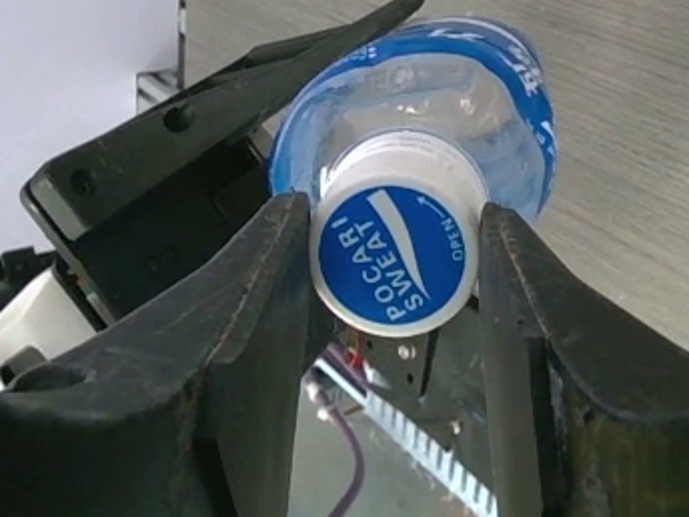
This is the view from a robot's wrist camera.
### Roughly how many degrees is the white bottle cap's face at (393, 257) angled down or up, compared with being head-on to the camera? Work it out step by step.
Normal (right, down, forward): (-0.12, 0.35, -0.93)
Result: Down by 21 degrees.

